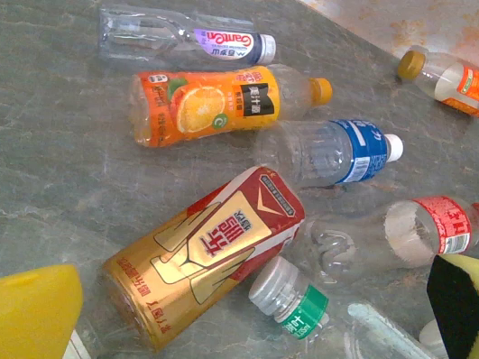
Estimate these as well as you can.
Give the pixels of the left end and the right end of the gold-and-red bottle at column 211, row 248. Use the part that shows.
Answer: column 120, row 318 and column 290, row 187
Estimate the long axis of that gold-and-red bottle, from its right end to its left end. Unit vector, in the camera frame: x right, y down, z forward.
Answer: x=-0.72, y=0.49, z=-0.49
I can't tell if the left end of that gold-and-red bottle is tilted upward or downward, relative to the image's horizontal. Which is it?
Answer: down
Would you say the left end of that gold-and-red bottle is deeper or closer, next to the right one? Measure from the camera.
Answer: closer
